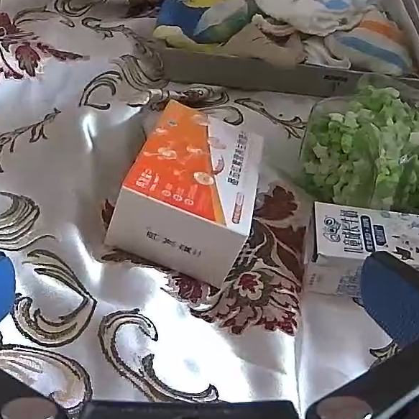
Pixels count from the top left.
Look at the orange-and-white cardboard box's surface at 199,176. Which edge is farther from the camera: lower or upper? upper
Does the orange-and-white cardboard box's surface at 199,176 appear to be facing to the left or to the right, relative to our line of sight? right
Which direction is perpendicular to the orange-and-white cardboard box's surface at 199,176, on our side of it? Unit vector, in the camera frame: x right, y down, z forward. [0.34, -0.74, -0.58]
